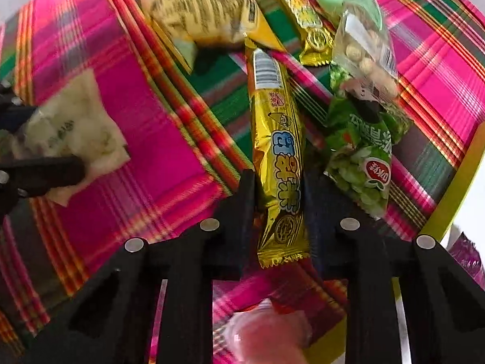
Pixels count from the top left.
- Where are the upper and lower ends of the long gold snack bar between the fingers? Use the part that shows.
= column 266, row 39 and column 289, row 266
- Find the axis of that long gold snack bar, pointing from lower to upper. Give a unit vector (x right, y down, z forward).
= x=-0.04, y=-0.96, z=0.27
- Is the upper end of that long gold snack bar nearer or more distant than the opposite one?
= More distant
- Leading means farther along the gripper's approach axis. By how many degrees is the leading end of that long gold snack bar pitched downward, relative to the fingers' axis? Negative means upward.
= -44
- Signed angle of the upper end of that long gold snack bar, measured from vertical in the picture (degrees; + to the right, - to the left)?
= -6
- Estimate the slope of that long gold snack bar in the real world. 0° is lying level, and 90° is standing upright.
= 3 degrees
